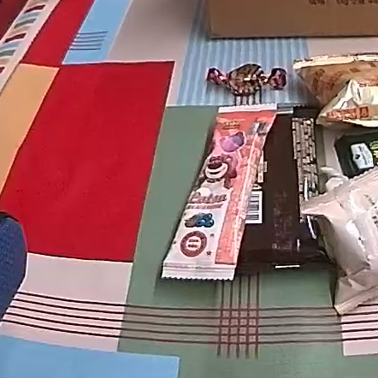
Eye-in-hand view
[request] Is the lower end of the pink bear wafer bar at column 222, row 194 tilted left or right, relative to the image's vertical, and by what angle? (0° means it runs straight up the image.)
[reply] left by 16°
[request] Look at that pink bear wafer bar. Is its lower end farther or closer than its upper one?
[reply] closer
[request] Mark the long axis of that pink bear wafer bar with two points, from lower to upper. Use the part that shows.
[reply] column 195, row 289 and column 248, row 99
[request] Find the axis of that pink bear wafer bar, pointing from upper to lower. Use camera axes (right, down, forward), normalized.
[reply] x=-0.26, y=0.78, z=-0.57
